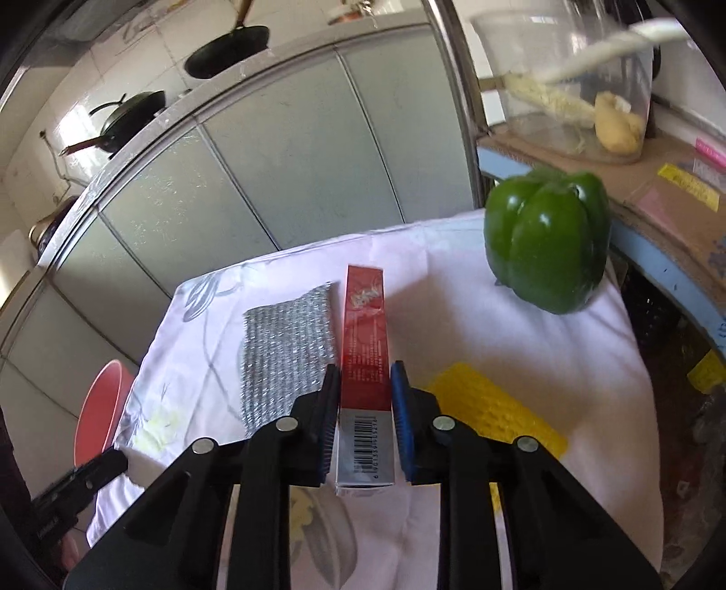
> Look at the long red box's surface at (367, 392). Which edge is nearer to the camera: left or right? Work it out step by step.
Normal (right, down, forward): x=0.18, y=-0.74, z=-0.65
Result: left
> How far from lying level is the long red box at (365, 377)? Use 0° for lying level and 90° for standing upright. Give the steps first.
Ends: upper (366, 265); lower (365, 488)
Axis, lower to upper (right, down, forward): x=0.01, y=-0.65, z=0.76
Up: x=-0.34, y=-0.62, z=-0.71
Result: 8 degrees
